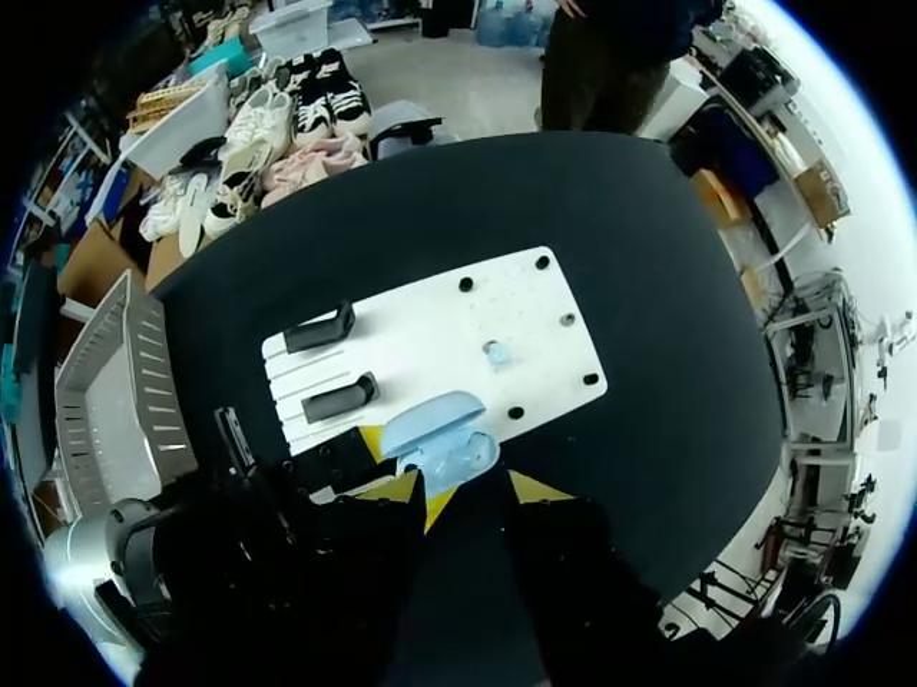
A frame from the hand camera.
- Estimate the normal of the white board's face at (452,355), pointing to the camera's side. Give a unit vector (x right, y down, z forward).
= x=0.10, y=-0.19, z=-0.98
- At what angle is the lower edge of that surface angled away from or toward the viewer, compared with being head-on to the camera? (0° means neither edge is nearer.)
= Toward by 9 deg
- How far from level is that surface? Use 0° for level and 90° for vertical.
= 0 deg
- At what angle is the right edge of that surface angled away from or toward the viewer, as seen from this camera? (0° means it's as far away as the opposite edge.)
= Away by 4 deg
